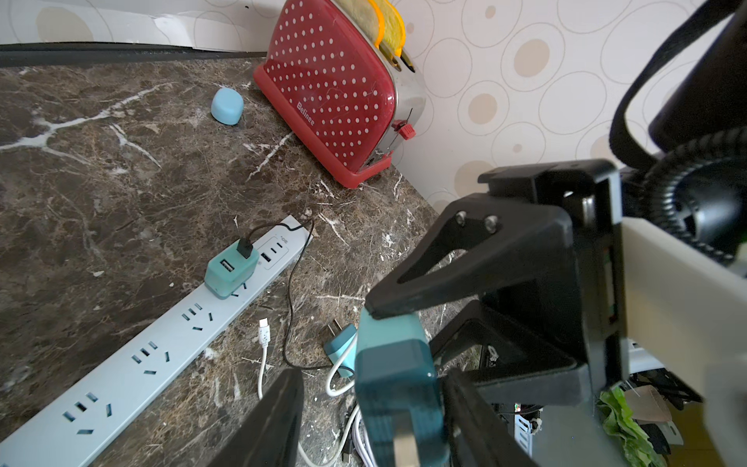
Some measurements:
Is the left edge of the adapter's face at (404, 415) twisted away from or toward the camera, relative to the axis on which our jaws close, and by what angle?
Away by 2 degrees.
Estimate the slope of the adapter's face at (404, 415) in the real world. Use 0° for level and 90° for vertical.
61 degrees.
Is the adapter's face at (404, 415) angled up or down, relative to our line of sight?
Down.
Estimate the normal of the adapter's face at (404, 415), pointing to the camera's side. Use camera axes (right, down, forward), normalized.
x=-0.02, y=0.28, z=-0.96
